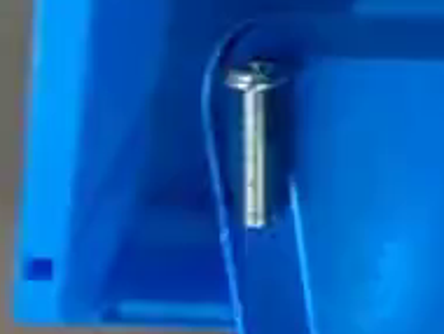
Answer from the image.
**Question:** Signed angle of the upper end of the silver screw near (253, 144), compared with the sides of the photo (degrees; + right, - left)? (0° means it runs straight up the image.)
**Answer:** -1

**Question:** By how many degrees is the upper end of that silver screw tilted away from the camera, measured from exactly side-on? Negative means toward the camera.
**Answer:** -23

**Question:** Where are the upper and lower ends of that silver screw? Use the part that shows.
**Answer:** (252, 61) and (255, 228)

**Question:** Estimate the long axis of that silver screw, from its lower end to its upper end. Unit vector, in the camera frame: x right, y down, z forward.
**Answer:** (-0.05, -0.91, -0.40)

